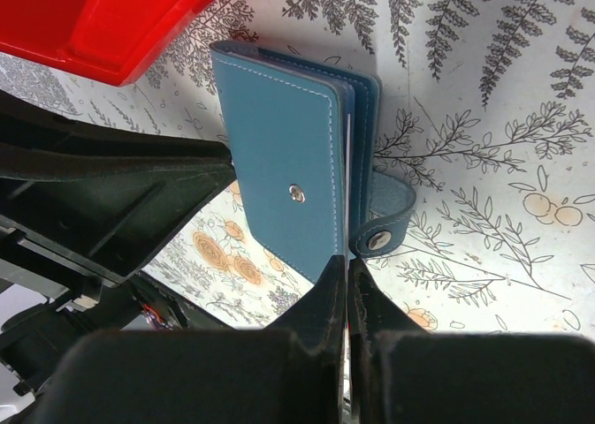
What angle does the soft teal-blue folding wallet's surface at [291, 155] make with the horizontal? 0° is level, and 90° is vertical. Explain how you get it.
Normal (right, down, forward): (-0.73, 0.46, -0.50)
Up: (-0.62, 0.54, -0.57)
Result: 9 degrees
